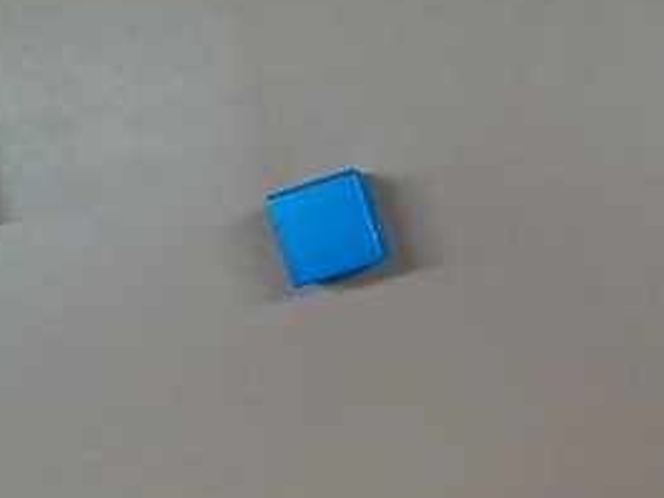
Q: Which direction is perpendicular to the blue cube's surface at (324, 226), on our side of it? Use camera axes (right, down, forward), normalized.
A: x=-0.21, y=0.14, z=-0.97
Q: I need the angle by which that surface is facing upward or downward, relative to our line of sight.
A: Down by 7 degrees
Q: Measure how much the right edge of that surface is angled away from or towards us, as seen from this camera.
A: Towards by 13 degrees
